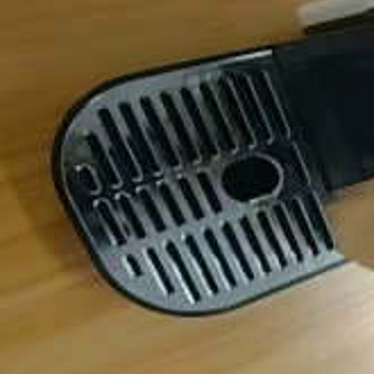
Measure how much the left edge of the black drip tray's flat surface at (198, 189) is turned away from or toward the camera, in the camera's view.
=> toward the camera by 10 deg
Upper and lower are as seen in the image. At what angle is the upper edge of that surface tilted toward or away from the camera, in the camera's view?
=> toward the camera by 7 deg
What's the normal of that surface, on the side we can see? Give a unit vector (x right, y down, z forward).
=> [0.16, 0.12, -0.98]
